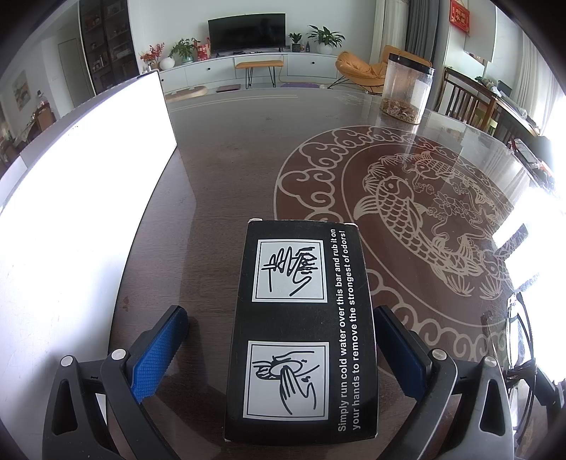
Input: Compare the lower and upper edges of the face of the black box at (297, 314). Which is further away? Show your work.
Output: Normal (right, down, forward): [0.00, -0.63, -0.78]
Result: Upper.
